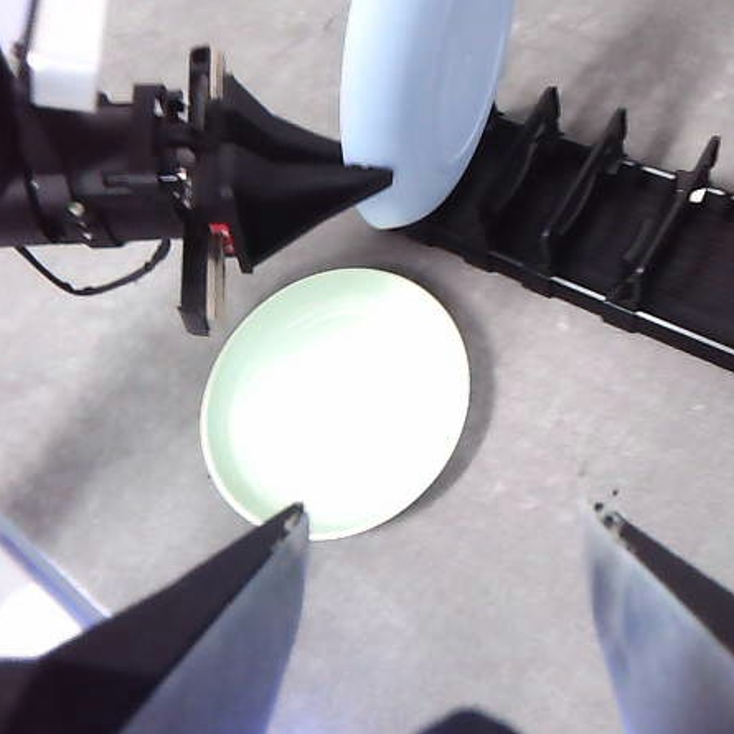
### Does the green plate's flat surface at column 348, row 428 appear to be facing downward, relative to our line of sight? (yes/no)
no

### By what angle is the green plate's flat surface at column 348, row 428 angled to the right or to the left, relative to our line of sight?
left by 23°

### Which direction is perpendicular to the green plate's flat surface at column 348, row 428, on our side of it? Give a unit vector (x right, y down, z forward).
x=-0.36, y=-0.35, z=-0.87

